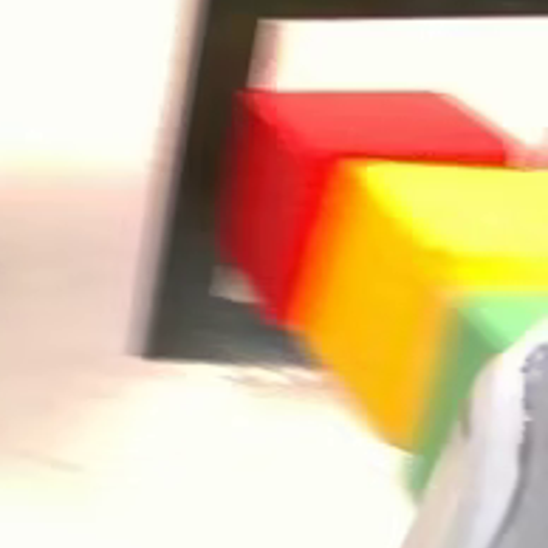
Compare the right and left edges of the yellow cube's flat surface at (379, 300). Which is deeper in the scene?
the left edge

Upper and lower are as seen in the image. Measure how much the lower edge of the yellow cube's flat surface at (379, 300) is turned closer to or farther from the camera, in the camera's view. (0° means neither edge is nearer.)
2° closer to the camera

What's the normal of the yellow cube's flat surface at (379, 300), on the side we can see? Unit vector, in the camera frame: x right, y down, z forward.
(-0.90, -0.02, -0.43)

